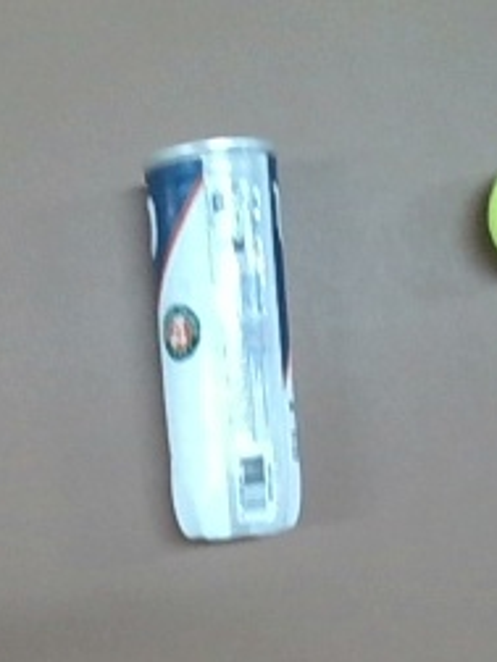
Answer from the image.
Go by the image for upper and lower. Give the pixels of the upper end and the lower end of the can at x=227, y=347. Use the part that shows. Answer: x=210, y=139 and x=242, y=538
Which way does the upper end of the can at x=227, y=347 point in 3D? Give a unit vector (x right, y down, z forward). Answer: [-0.09, -0.99, 0.07]
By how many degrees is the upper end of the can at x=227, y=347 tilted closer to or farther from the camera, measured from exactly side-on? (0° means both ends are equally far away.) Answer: 3° farther
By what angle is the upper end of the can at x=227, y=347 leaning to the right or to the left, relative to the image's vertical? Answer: 5° left
